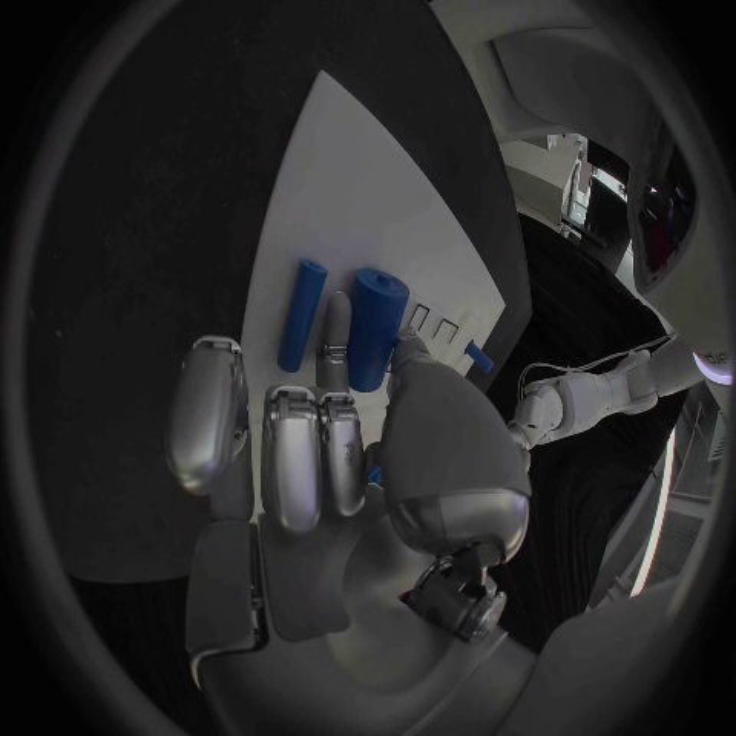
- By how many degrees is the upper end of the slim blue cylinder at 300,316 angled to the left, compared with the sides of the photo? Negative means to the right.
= -14
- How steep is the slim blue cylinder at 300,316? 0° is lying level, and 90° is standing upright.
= 1°
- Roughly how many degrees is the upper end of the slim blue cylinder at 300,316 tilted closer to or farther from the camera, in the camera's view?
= 24° closer
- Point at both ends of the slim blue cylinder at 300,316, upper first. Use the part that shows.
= 314,262 and 288,372
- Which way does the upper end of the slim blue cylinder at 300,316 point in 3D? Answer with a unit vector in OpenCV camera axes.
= x=0.40, y=-0.80, z=-0.44
